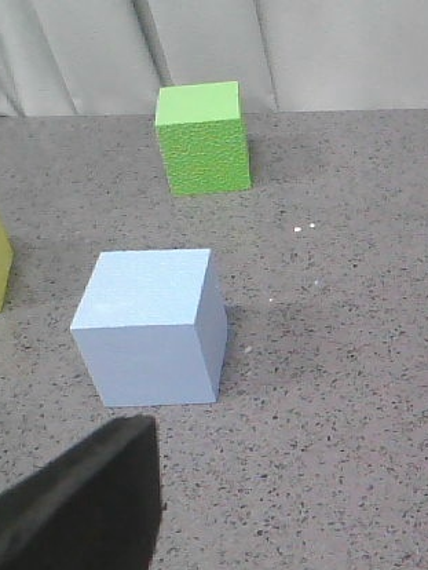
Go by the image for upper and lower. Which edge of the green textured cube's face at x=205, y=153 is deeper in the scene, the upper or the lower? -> lower
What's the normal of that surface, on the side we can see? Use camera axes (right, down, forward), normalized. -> (0.01, 0.66, -0.75)
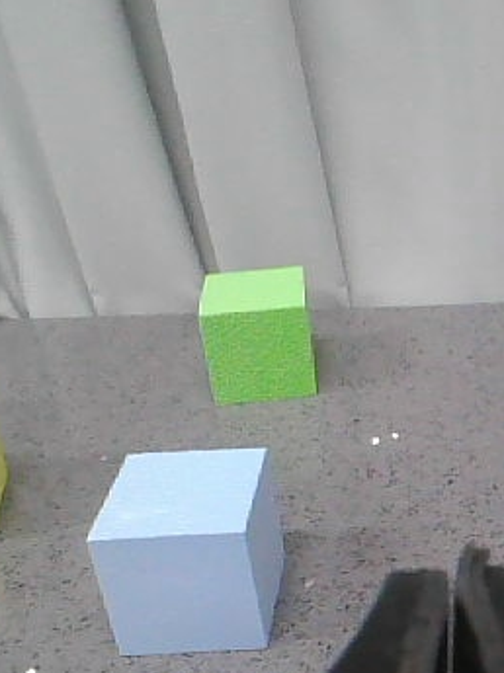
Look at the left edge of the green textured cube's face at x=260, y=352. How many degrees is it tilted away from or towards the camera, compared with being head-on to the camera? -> 0°
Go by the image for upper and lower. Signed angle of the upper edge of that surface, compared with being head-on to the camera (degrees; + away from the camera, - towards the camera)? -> -27
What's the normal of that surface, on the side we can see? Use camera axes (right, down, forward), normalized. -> (0.00, 0.45, -0.89)
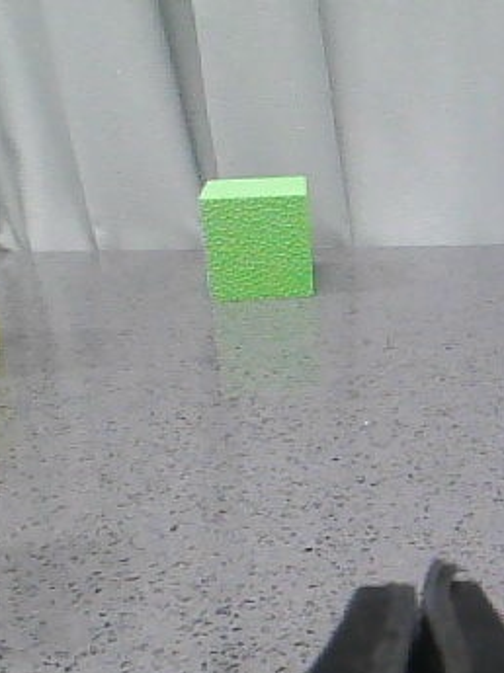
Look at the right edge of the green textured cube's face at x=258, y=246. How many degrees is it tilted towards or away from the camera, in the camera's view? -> towards by 1°
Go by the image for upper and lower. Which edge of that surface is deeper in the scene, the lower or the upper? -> lower
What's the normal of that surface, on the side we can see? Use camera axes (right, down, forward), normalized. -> (-0.01, 0.33, -0.94)
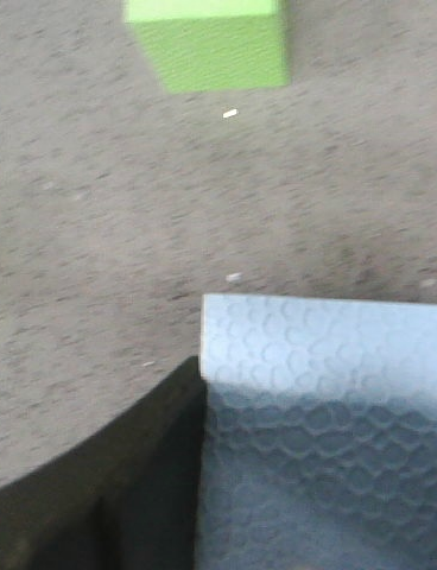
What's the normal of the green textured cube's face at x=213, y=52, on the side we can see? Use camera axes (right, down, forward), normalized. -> (0.06, 0.98, -0.17)
